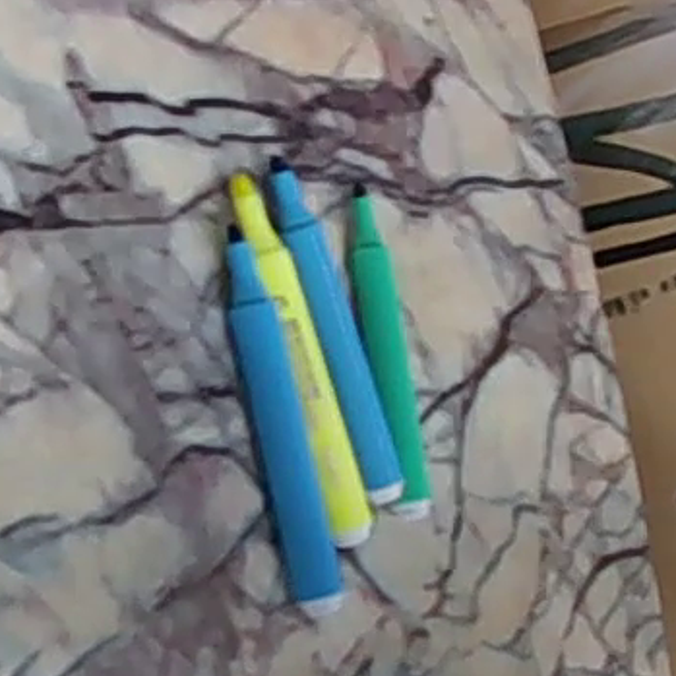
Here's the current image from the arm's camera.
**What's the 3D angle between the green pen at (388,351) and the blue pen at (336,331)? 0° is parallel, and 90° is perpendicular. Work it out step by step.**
Ends: upper (353,189); lower (422,514)
Axis, lower to upper (right, down, forward): (-0.20, -0.96, 0.18)
Other ends: upper (278,162); lower (392,501)
Other axis, lower to upper: (-0.32, -0.94, -0.09)
Result: 17°

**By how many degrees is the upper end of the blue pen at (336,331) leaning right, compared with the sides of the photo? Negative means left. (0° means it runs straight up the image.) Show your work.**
Ends: upper (278,162); lower (392,501)
Result: -19

